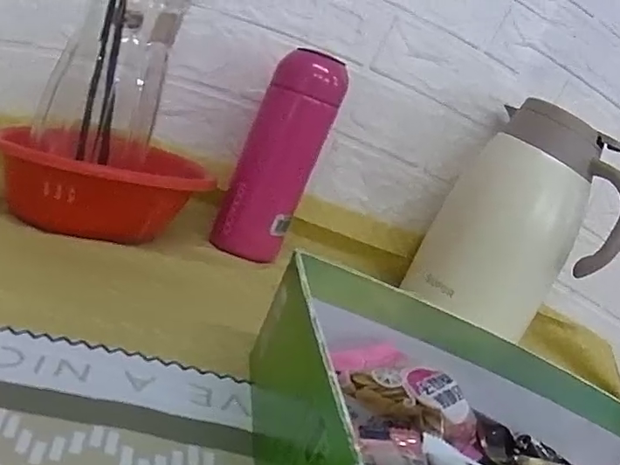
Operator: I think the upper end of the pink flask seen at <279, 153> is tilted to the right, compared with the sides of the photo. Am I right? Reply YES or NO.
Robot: YES
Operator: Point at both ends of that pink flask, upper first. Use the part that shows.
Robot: <321, 53> and <239, 257>
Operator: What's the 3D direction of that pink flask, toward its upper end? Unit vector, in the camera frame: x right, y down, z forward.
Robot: x=0.37, y=-0.92, z=-0.16
